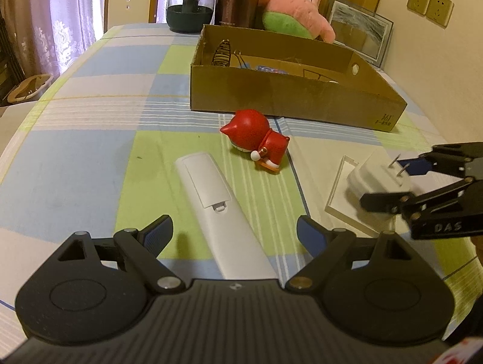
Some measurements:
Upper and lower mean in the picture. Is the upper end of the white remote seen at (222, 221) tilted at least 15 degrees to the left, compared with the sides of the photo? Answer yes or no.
Yes.
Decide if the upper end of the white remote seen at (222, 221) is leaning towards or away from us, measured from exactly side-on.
Away.
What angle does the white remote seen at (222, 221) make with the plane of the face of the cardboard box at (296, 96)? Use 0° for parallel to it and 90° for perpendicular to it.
65 degrees.
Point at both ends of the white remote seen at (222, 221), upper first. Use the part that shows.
(189, 153) and (258, 288)
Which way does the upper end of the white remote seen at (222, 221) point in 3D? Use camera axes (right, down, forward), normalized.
[-0.46, -0.79, 0.40]
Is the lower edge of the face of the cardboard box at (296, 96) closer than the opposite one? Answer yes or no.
No.
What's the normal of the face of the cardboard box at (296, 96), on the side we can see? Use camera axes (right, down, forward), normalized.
[0.07, 0.81, -0.58]
